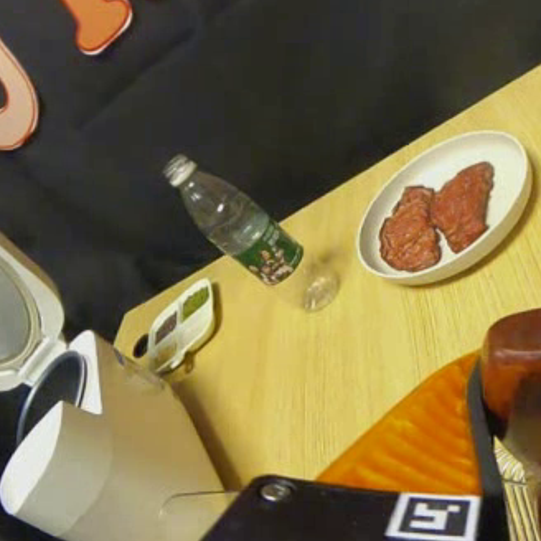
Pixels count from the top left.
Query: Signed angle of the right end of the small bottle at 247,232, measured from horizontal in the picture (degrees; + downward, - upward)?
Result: 40
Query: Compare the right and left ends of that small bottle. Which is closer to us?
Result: the left end
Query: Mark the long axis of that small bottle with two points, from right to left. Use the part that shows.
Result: 332,297 and 168,161
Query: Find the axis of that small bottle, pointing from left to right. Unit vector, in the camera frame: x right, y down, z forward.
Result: (0.73, 0.61, 0.32)
